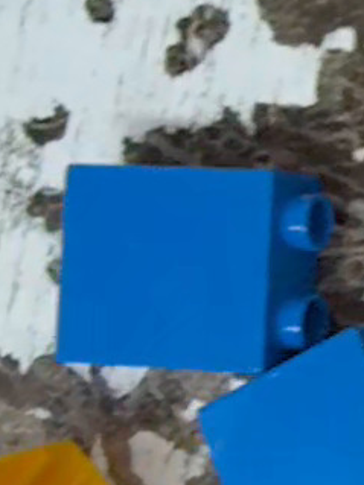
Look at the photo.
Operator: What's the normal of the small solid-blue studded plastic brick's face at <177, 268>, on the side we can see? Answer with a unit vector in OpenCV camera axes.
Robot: x=-0.59, y=-0.01, z=-0.81
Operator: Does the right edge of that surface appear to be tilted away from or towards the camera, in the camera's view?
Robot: towards the camera
